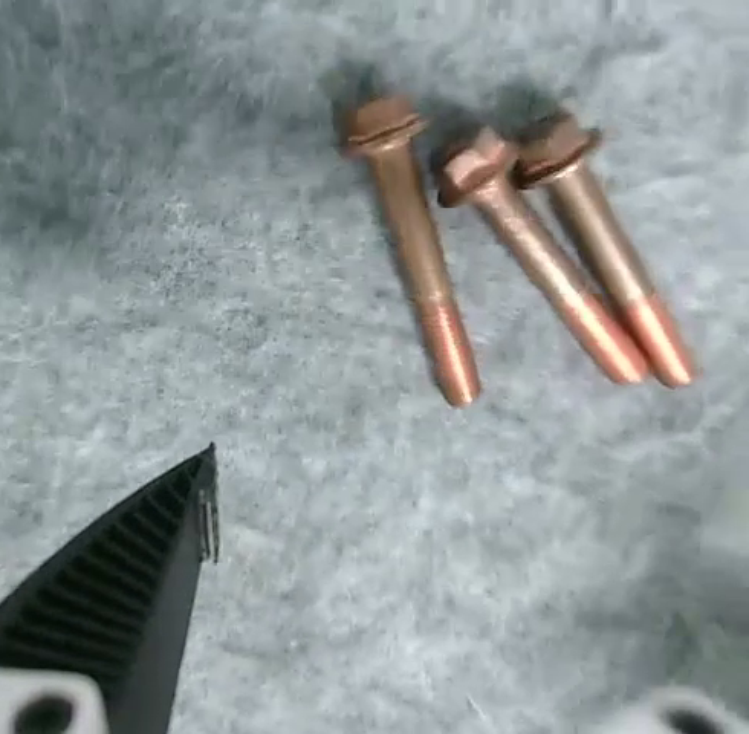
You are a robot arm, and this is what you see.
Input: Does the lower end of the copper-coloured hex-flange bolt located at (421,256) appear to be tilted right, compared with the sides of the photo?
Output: yes
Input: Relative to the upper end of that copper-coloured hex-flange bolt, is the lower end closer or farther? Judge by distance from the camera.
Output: farther
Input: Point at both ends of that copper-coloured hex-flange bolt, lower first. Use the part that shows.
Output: (465,405) and (376,100)
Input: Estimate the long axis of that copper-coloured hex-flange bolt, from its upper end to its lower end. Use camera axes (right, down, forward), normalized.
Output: [0.29, 0.90, 0.34]
